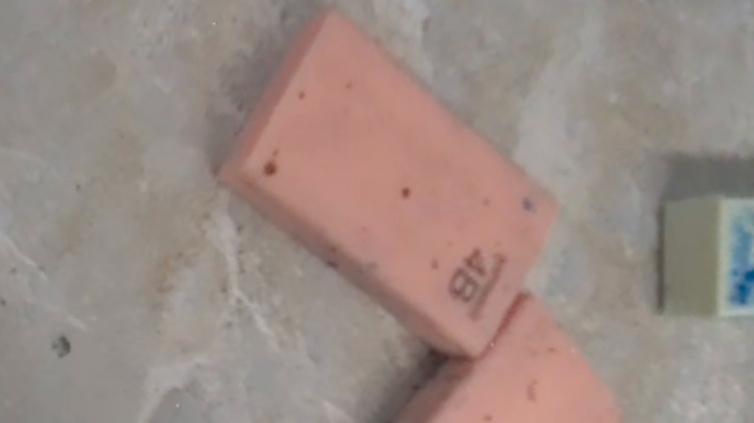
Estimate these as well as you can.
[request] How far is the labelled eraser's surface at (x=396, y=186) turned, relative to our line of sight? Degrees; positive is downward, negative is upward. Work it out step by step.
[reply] Normal (right, down, forward): x=0.54, y=-0.05, z=-0.84
Result: -5
